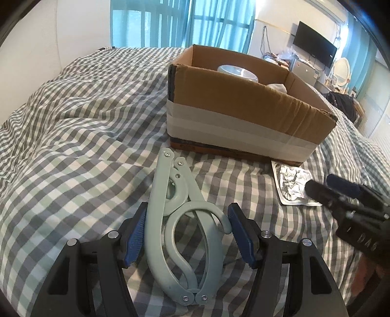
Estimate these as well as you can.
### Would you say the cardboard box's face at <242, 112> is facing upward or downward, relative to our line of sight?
Down.

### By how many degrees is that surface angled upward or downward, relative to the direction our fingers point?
36 degrees down.

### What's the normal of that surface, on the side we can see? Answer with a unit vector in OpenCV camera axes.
x=-0.10, y=0.74, z=-0.66

